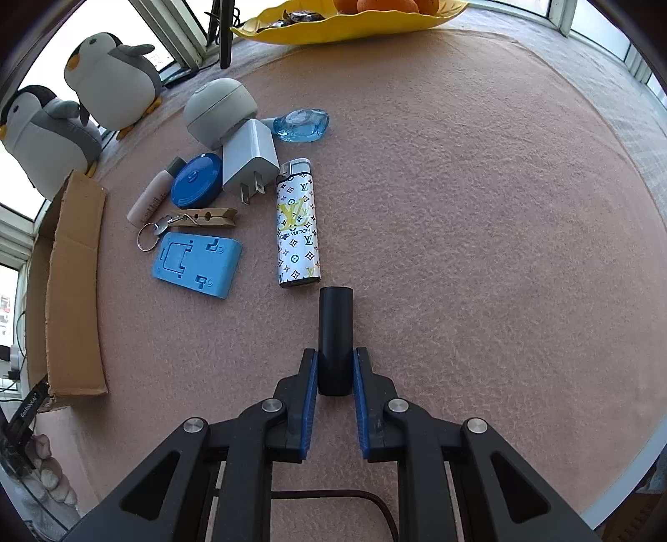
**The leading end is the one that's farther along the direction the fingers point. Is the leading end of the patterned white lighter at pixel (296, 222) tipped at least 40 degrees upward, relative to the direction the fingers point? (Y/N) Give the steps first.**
Ends: upper (295, 158); lower (298, 286)
Axis, lower to upper (right, down, forward): [-0.08, -0.95, 0.30]
Fingers: [0.00, -0.19, 0.98]
Result: Y

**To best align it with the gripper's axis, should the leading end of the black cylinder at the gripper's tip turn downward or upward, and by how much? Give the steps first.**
Ends: upper (333, 286); lower (335, 396)
Axis, lower to upper (right, down, forward): [-0.02, -0.97, 0.25]
Fingers: [0.00, -0.19, 0.98]
Result: Turn it down by 65 degrees.

